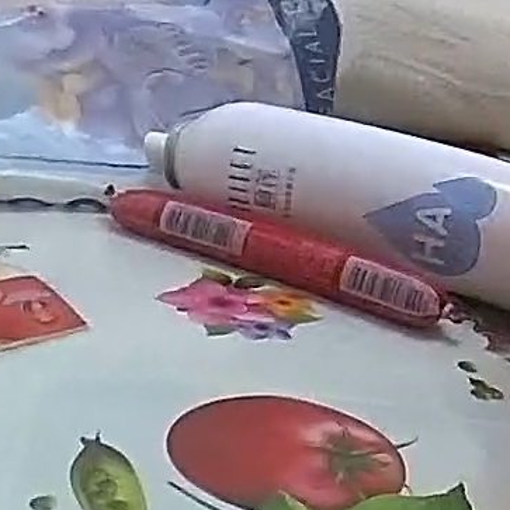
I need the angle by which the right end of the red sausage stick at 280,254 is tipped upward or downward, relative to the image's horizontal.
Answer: 19 deg downward
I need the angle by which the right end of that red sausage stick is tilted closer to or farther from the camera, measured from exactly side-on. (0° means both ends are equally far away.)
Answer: 28 deg closer to the camera
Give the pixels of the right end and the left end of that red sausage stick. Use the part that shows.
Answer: 446,318 and 110,201
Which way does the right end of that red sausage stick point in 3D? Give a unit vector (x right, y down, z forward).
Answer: x=0.83, y=0.28, z=-0.48
